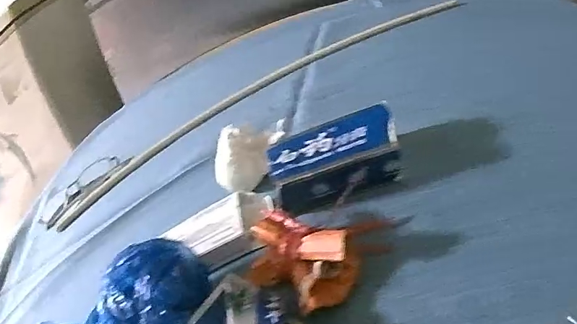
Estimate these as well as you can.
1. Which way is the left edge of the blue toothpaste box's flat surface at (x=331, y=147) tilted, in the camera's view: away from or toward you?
away
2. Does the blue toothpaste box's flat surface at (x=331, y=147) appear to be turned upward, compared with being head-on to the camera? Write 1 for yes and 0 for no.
1
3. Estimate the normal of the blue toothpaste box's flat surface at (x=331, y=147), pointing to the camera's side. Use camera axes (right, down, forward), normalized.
x=-0.38, y=-0.73, z=-0.57
